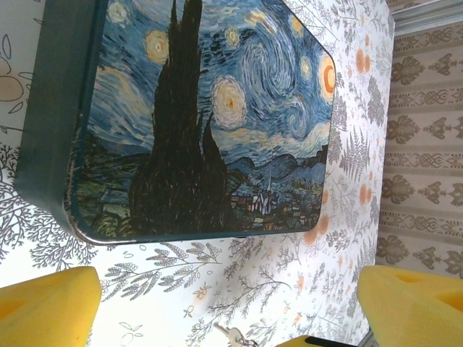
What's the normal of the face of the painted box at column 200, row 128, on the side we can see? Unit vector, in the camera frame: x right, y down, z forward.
(0.74, 0.07, -0.66)
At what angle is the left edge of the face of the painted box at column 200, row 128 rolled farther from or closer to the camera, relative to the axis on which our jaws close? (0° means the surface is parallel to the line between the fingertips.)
49 deg closer.
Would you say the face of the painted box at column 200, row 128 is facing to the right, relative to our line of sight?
Yes.
